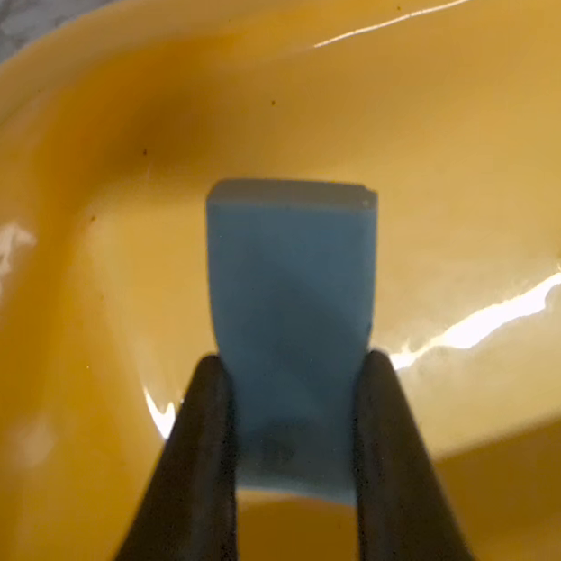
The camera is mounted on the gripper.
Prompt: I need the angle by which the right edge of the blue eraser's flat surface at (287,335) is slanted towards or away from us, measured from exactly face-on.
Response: 8 degrees towards

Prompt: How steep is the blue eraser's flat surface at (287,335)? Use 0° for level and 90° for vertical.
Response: 10 degrees

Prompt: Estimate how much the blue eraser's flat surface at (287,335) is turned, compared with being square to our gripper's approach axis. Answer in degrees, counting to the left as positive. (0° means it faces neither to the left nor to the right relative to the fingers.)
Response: 7

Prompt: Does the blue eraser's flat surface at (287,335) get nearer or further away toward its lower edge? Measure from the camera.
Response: Further away

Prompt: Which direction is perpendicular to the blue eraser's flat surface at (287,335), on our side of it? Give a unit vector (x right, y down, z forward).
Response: x=-0.13, y=0.47, z=-0.87

